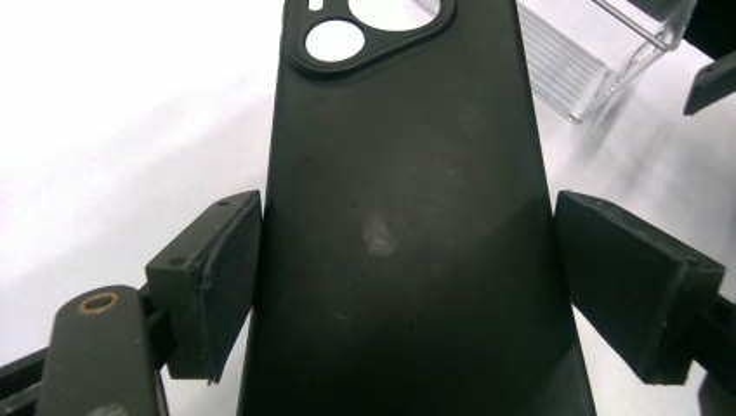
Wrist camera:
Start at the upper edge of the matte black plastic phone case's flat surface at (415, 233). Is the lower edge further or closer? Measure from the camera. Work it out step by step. Normal (right, down, forward): [-0.07, -0.32, -0.94]
Result: Closer.
